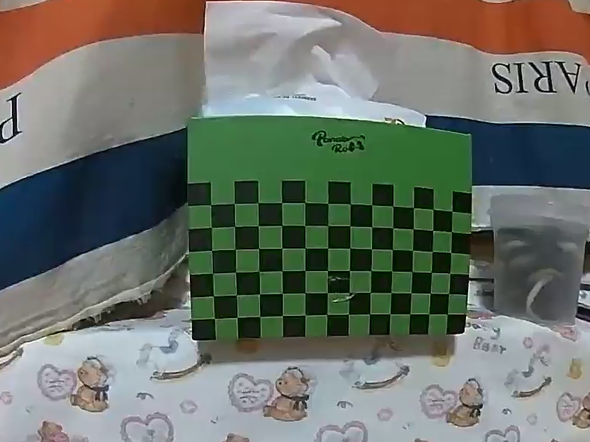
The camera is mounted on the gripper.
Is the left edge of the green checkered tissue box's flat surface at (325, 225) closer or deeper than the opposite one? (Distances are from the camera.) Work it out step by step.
Normal (right, down, forward): x=0.14, y=-0.02, z=-0.99
Result: Closer
